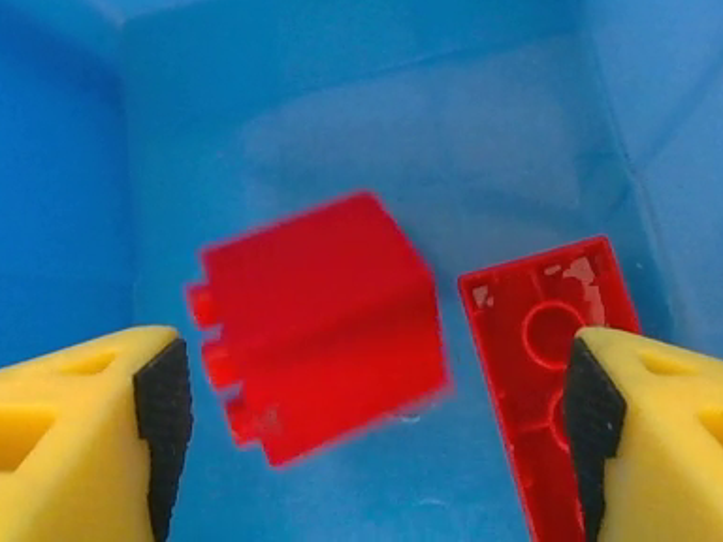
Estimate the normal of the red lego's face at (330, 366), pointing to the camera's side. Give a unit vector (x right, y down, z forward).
(0.27, 0.44, -0.86)
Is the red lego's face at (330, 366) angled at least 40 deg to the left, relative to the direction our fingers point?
No.
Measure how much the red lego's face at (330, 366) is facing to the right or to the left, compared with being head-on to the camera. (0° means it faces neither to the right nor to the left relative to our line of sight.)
Right by 16 deg.
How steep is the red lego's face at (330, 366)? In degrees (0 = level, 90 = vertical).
40 deg.
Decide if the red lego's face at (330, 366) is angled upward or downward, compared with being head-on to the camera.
Down.
